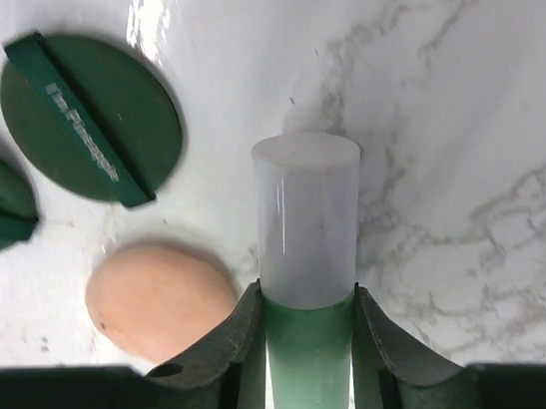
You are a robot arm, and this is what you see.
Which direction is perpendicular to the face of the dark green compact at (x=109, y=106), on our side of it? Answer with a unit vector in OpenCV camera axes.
x=0.17, y=0.30, z=-0.94
